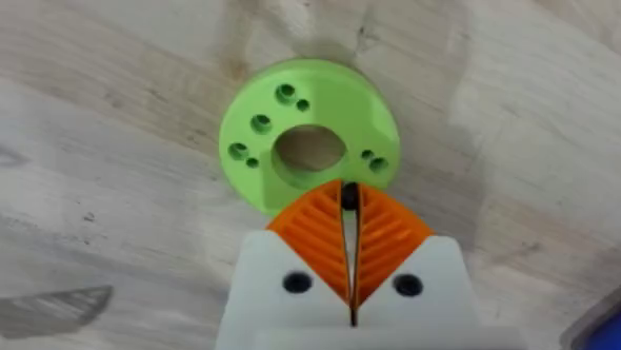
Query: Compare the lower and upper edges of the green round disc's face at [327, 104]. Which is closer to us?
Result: The upper edge.
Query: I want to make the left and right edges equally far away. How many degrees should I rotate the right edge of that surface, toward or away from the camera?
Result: Turn it away from the camera by 1 deg.
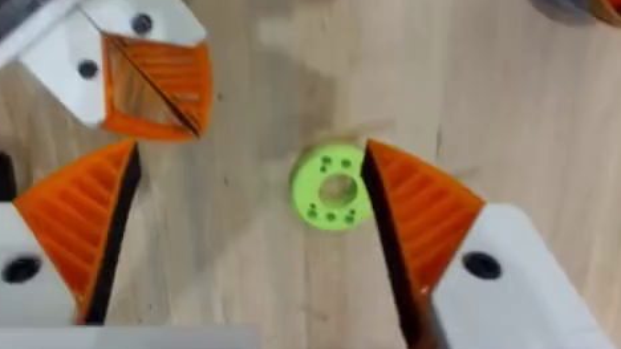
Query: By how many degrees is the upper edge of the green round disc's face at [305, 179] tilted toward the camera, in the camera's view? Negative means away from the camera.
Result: 23
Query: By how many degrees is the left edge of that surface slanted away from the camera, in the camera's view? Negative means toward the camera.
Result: -11
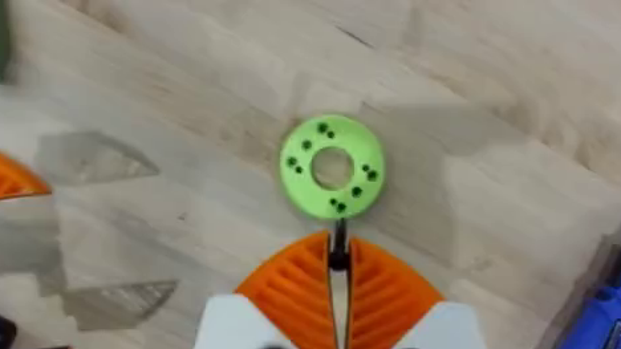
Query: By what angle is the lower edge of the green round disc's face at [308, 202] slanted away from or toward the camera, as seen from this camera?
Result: Away from the camera by 8 deg.
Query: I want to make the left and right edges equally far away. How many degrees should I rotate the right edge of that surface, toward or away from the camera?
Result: Turn it away from the camera by 4 deg.
